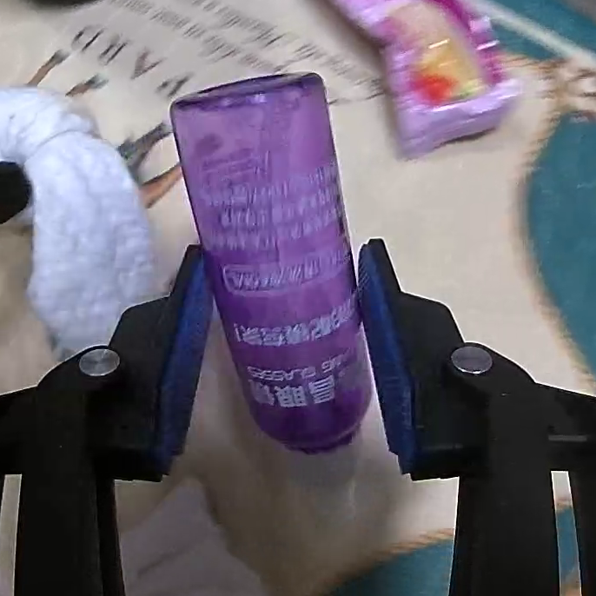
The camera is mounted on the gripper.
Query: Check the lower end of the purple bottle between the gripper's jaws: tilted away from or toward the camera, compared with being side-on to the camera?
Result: Away from the camera
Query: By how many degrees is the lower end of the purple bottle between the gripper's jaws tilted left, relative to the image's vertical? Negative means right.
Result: -11
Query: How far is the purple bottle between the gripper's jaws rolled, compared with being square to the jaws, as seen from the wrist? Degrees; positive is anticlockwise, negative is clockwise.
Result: 10
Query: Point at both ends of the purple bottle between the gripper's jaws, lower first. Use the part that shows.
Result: (317, 451) and (247, 79)
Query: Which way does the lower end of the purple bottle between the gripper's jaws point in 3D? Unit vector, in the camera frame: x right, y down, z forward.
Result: (0.16, 0.88, 0.44)
